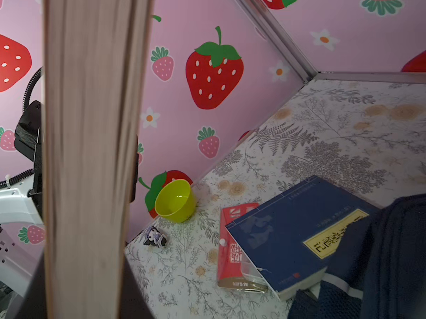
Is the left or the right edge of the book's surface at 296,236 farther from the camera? Left.
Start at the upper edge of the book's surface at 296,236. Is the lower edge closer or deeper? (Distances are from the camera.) Closer.
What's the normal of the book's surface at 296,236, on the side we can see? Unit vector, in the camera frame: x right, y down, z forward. (-0.38, -0.72, -0.58)
